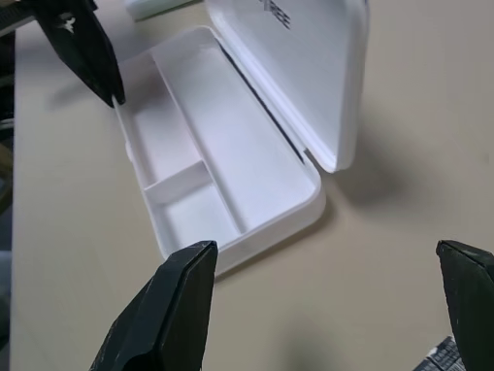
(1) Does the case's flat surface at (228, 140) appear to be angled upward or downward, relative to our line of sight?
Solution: up
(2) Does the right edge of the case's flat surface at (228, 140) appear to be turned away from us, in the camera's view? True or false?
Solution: false
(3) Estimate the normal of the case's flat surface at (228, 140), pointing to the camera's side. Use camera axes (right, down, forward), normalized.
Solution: (-0.30, -0.63, -0.71)
